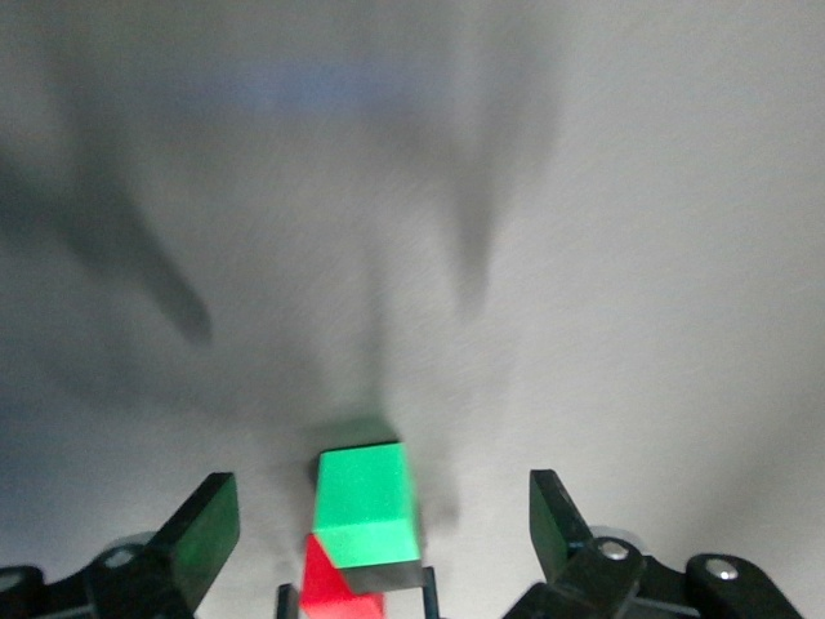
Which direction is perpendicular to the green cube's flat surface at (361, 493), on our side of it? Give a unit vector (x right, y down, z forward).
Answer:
x=-0.11, y=-0.82, z=-0.57
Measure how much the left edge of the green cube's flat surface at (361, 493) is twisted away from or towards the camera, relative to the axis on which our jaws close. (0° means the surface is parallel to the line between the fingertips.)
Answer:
5 degrees away from the camera
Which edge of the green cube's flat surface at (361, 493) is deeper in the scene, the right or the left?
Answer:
the left edge
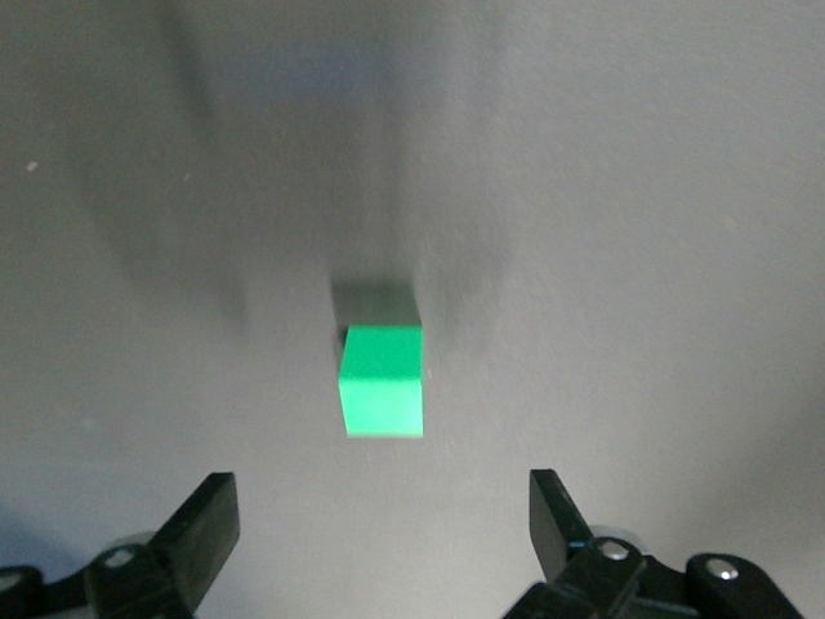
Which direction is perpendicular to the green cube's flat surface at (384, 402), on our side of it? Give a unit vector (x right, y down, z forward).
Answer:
x=-0.04, y=0.53, z=-0.85
